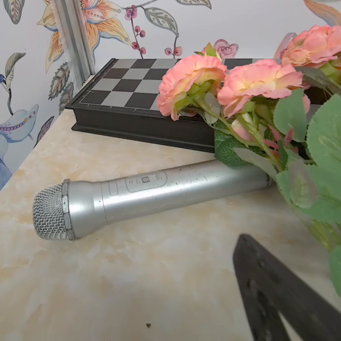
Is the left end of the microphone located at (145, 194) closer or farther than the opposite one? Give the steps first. Ends: left (32, 218); right (265, 168)
Axis, right to left (right, down, forward): x=-0.94, y=0.21, z=-0.26
Result: Closer.
